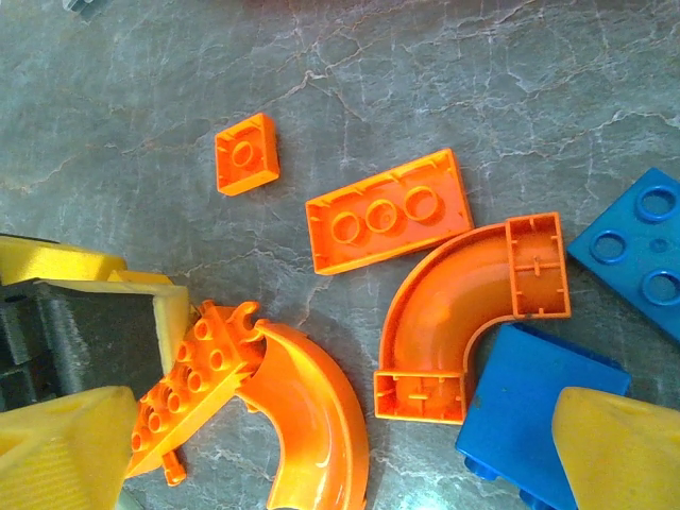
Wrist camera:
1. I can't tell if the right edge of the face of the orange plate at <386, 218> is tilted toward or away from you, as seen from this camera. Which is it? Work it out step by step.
Normal (right, down, forward): x=-0.50, y=-0.13, z=-0.86
Result: toward
